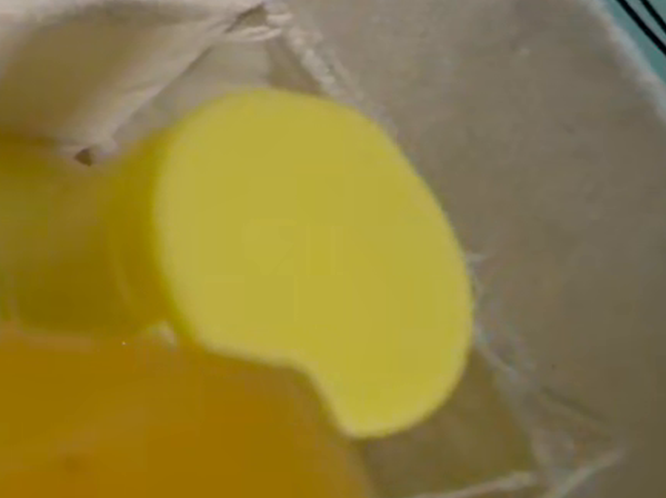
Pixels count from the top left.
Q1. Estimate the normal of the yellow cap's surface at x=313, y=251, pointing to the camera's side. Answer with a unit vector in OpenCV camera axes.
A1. (0.58, -0.18, -0.79)

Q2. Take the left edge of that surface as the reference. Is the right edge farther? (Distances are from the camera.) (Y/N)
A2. Y

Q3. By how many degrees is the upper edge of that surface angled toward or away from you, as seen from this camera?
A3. Away by 12 degrees.

